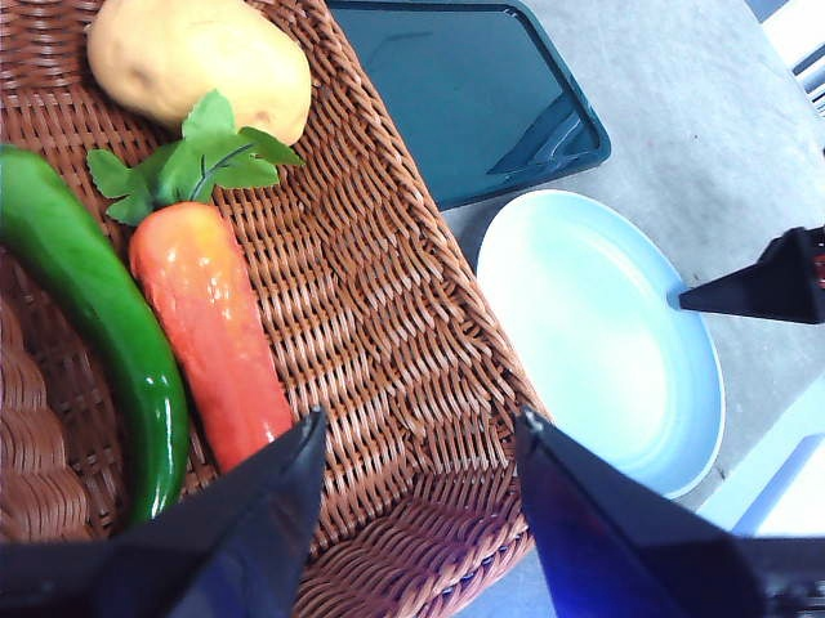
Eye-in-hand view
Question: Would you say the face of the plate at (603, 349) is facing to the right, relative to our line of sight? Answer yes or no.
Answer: yes

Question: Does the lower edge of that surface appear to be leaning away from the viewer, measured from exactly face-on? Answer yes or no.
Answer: no

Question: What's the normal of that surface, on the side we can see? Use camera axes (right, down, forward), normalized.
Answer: [0.49, -0.38, -0.79]

